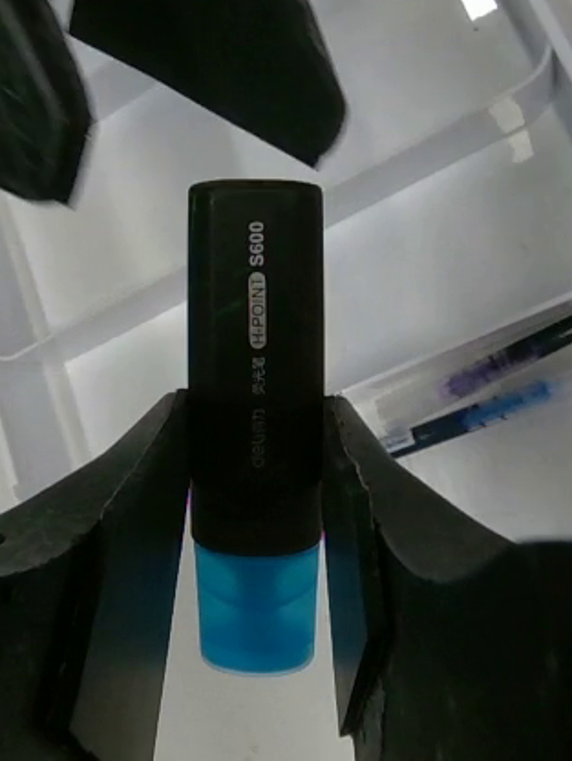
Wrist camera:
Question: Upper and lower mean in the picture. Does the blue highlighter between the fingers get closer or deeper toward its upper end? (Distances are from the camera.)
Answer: Closer.

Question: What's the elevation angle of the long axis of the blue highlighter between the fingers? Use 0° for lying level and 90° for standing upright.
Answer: 13 degrees.

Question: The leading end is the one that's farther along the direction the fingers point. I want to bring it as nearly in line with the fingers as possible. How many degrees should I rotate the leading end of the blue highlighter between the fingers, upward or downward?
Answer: Turn it 50 degrees downward.

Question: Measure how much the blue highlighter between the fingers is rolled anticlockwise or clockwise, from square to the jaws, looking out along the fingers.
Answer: 0 degrees.

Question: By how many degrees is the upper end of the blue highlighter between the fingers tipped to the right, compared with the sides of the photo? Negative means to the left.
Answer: 0

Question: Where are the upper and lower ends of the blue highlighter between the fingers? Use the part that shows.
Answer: (258, 181) and (257, 674)

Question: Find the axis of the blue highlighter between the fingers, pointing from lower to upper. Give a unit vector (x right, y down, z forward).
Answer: [0.01, -0.97, -0.25]

